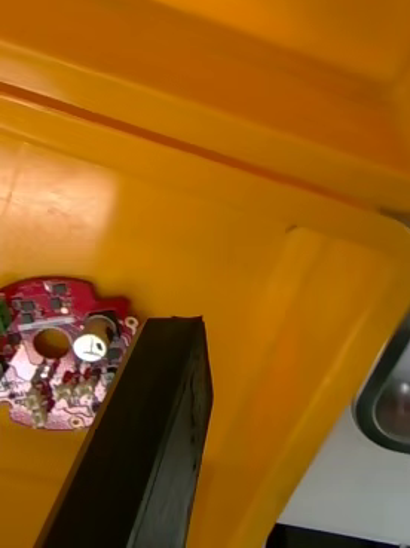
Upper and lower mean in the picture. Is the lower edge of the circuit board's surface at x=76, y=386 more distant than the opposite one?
Yes.
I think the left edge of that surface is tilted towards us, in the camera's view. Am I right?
No.
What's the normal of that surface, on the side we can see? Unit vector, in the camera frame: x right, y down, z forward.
(-0.17, 0.49, -0.85)
